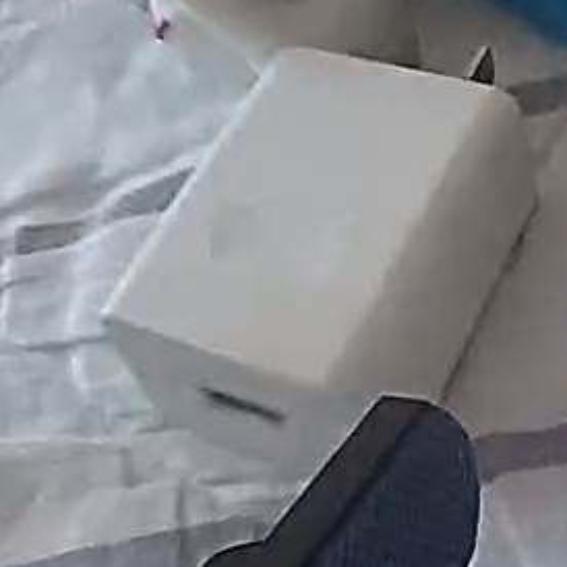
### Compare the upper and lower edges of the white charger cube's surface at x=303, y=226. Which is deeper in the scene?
the upper edge

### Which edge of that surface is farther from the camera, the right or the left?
the left edge

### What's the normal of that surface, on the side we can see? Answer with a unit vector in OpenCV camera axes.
(-0.32, -0.60, -0.73)

